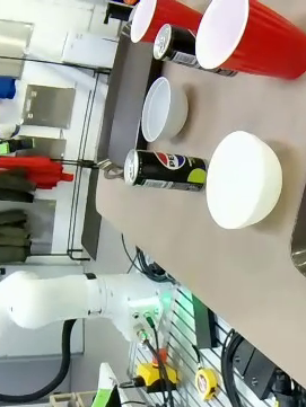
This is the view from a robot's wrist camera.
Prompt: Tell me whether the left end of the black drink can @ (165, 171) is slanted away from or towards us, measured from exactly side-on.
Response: Towards us

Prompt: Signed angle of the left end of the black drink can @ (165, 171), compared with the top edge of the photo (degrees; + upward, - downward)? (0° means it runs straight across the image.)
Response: 8

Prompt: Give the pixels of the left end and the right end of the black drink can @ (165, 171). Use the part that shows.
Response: (124, 165) and (206, 177)

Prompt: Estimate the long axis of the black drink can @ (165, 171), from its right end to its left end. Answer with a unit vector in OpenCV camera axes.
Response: x=-0.93, y=-0.10, z=-0.36

